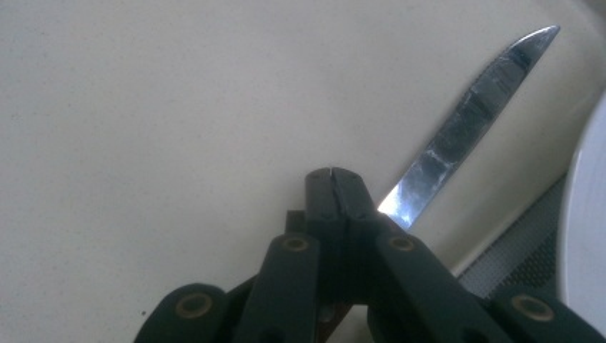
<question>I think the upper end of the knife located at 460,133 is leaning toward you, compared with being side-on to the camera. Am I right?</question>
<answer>No</answer>
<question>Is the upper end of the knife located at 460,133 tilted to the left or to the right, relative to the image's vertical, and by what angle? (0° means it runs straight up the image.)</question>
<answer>39 degrees right</answer>
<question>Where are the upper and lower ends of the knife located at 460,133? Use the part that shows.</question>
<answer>549,22 and 391,220</answer>
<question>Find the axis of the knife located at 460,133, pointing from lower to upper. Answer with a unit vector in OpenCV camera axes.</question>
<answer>(0.65, -0.76, 0.10)</answer>
